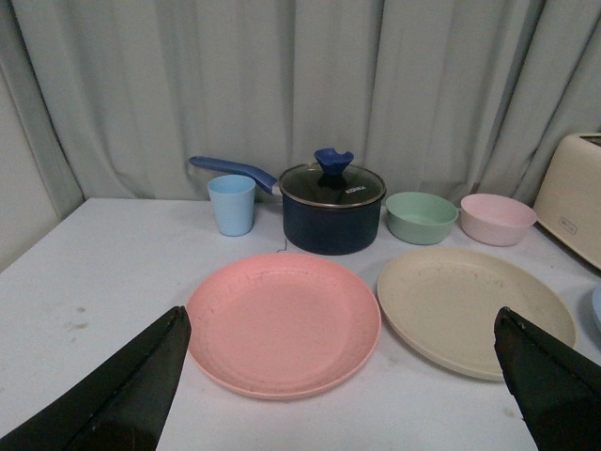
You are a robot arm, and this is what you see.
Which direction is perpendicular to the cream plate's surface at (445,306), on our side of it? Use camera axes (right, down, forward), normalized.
(0.01, -0.86, -0.51)
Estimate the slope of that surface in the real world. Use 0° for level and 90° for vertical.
0°
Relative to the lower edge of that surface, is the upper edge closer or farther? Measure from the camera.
farther
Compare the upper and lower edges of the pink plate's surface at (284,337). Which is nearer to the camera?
lower
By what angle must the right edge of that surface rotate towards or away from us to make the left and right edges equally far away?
0°
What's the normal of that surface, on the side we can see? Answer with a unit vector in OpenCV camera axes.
(0.02, -0.86, -0.50)
